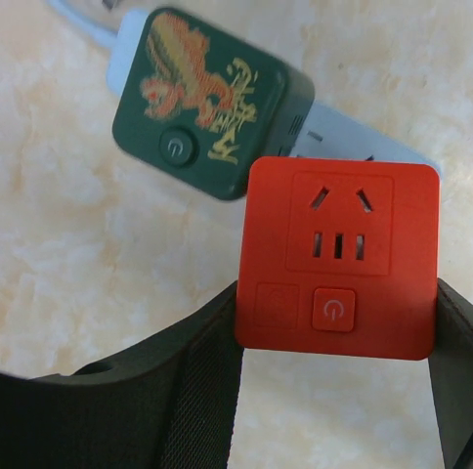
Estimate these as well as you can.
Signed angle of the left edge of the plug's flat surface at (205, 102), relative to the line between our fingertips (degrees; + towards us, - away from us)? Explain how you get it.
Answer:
Normal (right, down, forward): (-0.34, 0.24, -0.91)
Line between the fingertips: (0.97, 0.00, -0.24)
Result: -7
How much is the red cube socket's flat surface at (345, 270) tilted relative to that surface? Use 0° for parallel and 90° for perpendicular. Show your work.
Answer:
Normal (right, down, forward): (-0.26, -0.18, -0.95)
Other normal: (-0.34, 0.24, -0.91)
Result: 24°
